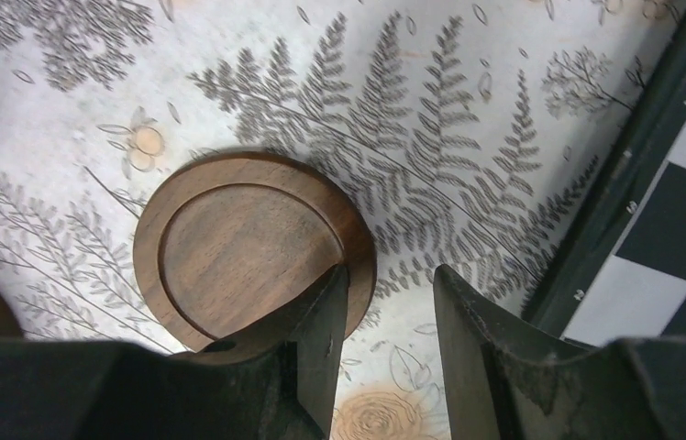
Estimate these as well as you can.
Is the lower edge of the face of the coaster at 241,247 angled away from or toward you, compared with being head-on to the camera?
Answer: away
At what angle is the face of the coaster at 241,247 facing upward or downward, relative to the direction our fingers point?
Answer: up by 30°
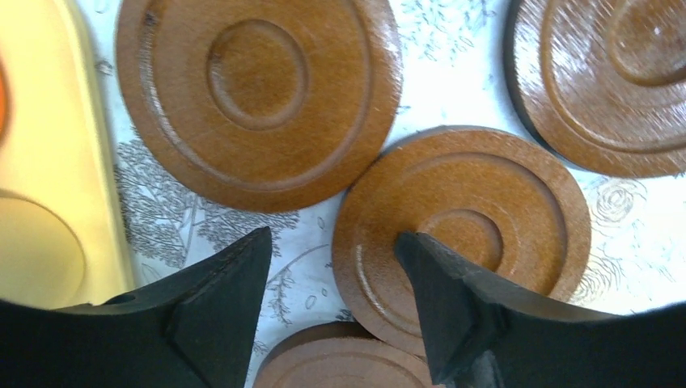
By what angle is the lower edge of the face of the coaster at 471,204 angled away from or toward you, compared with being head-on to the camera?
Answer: away by 21°
